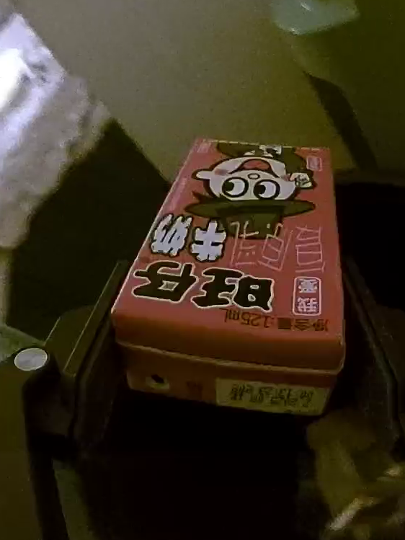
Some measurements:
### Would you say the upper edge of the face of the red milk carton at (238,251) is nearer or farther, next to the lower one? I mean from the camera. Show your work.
Normal (right, down, forward): x=-0.06, y=-0.73, z=-0.68
Result: Farther

